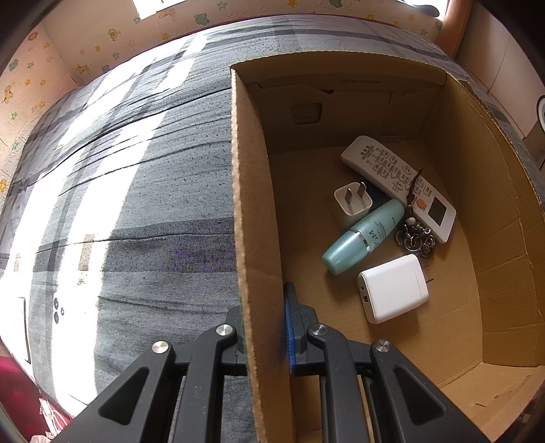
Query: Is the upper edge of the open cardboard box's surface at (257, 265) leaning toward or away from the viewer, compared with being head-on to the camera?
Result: Away from the viewer
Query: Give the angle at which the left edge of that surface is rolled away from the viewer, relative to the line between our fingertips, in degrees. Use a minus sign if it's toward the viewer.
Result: -66
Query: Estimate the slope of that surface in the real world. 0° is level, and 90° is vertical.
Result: 74°
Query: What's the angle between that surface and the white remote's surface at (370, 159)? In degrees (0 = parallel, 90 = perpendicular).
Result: 74°
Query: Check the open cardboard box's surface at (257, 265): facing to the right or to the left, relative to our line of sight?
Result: To the right
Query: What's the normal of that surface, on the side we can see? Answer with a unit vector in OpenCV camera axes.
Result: [0.93, -0.25, -0.29]
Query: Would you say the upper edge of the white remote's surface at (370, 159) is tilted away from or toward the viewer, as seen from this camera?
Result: Away from the viewer
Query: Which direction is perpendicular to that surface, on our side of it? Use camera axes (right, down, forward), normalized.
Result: [-0.10, -0.36, -0.93]
